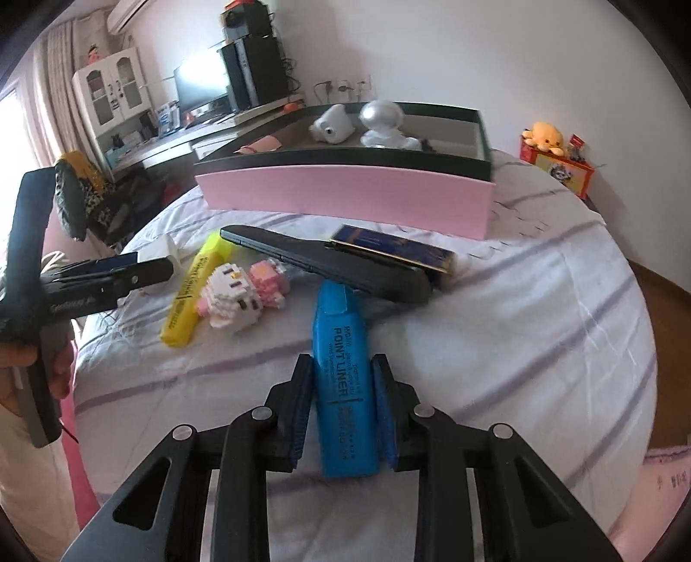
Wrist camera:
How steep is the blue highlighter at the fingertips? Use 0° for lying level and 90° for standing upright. 2 degrees
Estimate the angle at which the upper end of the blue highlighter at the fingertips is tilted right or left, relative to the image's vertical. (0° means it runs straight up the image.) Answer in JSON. {"direction": "left", "degrees": 5}
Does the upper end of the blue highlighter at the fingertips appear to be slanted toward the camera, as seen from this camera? no
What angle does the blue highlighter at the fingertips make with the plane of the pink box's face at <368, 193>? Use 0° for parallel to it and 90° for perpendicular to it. 62 degrees
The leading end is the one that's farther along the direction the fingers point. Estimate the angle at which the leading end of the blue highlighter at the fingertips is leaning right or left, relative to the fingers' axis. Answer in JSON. {"direction": "left", "degrees": 5}
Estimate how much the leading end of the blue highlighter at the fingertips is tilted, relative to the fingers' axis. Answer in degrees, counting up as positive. 35
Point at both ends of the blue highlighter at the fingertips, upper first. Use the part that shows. <334, 279> and <351, 477>
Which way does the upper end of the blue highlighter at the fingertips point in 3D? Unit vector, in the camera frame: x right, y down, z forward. x=-0.09, y=-0.73, z=0.68
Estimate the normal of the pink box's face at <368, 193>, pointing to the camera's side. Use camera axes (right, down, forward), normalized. x=-0.39, y=0.67, z=-0.63
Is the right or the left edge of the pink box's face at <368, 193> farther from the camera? left
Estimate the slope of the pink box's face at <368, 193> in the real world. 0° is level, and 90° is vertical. 88 degrees
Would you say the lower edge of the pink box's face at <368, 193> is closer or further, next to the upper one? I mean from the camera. further
